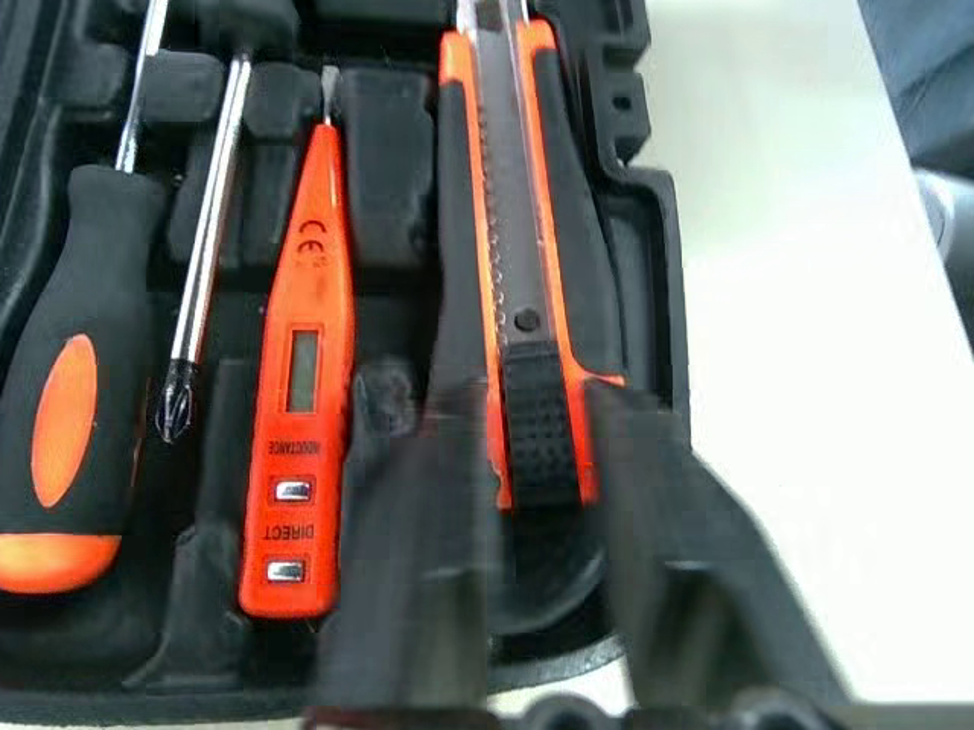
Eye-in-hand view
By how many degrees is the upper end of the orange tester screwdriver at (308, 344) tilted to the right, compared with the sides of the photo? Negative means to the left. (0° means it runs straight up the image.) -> 5
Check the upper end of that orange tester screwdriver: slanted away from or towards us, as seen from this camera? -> Away from us.
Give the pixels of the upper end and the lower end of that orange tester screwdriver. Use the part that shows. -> (333, 67) and (286, 618)
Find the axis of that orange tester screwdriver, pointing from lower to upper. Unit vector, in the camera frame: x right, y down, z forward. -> (-0.03, -0.93, 0.36)
